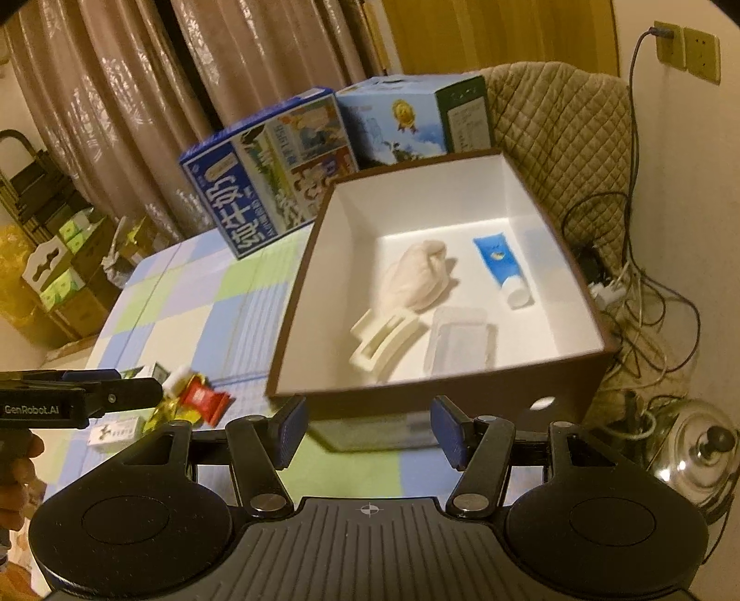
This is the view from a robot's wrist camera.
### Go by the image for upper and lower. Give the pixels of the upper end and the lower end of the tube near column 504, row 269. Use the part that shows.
column 485, row 232 and column 522, row 306

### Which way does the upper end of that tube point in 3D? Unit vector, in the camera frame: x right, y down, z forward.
x=0.06, y=-0.57, z=0.82

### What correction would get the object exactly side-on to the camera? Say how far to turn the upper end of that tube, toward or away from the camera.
Turn it toward the camera by 57°.

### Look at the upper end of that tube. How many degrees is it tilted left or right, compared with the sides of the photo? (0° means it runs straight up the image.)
Left by 27°.

